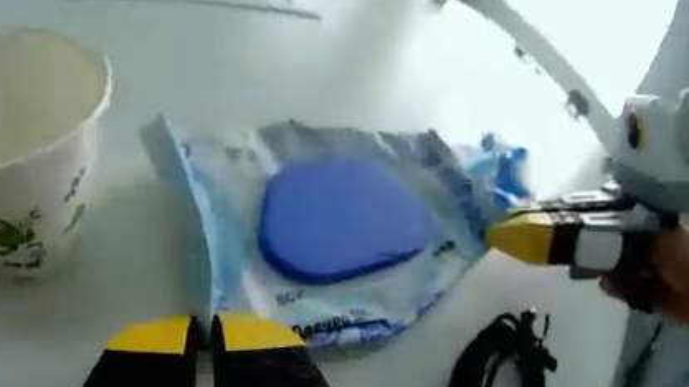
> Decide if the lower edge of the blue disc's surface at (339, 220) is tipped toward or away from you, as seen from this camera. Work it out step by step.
Normal (right, down, forward): (0.45, -0.55, -0.70)
Result: toward
